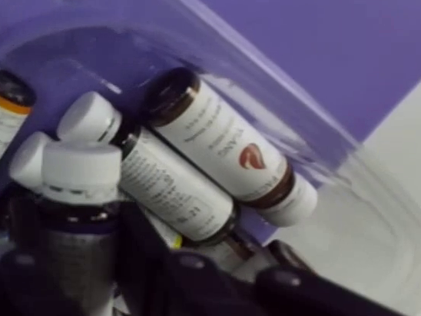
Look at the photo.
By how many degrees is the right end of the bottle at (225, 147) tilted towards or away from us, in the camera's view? 34° away
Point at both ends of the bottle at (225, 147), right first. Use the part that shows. (302, 220) and (155, 80)
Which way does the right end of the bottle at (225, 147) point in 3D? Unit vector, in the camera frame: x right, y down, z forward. x=0.59, y=0.59, z=0.55
